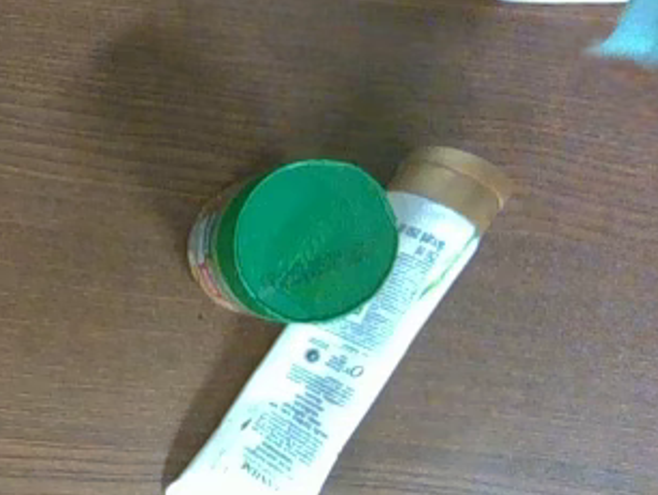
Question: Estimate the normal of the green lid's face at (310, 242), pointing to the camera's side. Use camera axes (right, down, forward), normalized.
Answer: x=0.37, y=-0.01, z=-0.93

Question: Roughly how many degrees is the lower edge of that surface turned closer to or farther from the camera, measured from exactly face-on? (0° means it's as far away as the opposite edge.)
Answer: 1° closer

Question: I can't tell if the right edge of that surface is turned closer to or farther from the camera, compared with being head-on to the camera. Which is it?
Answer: farther

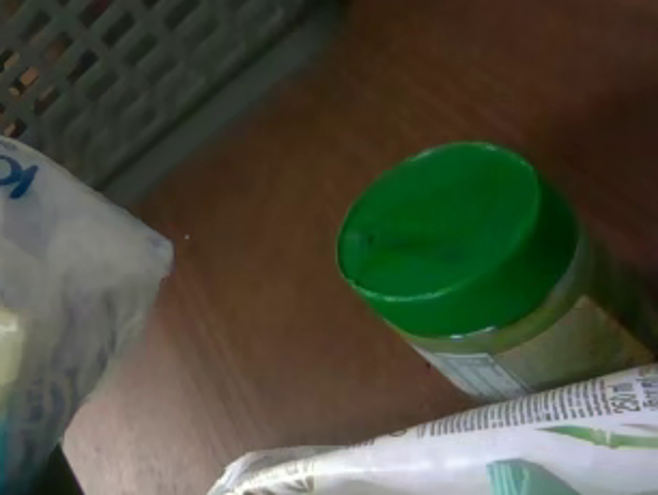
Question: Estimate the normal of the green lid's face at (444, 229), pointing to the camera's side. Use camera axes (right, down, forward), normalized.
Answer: x=-0.52, y=-0.54, z=-0.66

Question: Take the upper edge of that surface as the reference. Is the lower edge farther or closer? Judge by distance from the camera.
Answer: closer

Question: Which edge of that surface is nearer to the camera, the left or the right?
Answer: right

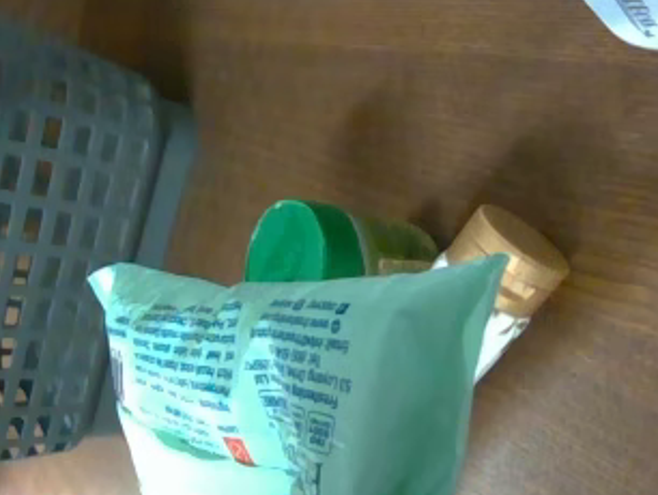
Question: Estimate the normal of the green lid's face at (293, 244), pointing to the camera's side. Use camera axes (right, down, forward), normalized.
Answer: x=-0.77, y=-0.13, z=-0.63

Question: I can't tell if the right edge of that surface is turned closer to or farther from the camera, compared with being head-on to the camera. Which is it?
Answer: closer

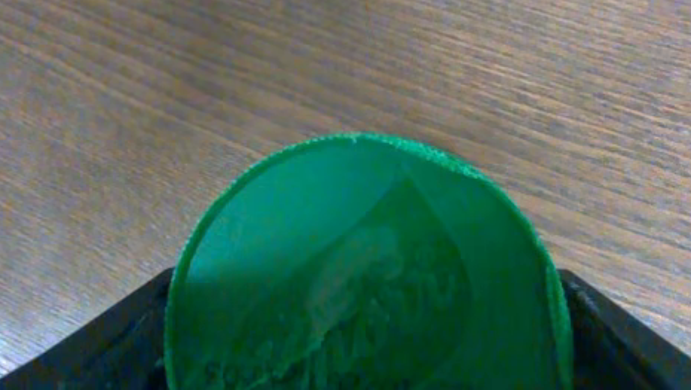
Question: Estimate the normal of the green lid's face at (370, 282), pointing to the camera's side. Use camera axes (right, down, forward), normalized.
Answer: x=-0.08, y=-0.10, z=-0.99

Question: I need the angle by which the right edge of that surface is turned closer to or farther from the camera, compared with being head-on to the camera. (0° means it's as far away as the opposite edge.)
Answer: 2° closer

